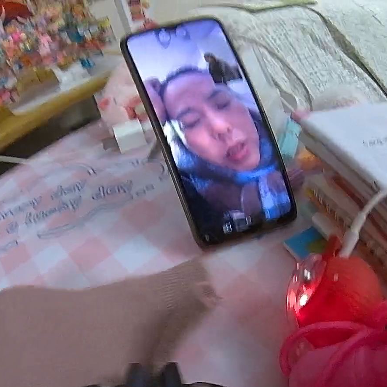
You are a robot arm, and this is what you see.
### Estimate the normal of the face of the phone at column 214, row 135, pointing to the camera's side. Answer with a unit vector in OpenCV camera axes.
x=0.14, y=-0.03, z=-0.99

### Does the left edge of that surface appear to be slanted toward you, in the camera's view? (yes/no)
Yes.

